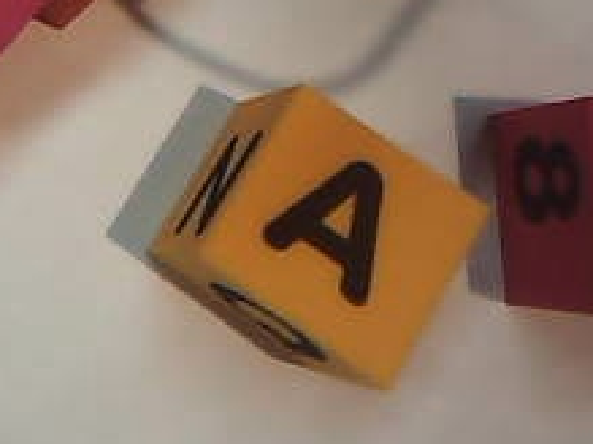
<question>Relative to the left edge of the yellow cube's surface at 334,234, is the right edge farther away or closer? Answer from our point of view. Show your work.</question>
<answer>Normal (right, down, forward): [0.32, -0.01, -0.95]
Result: Farther away.</answer>
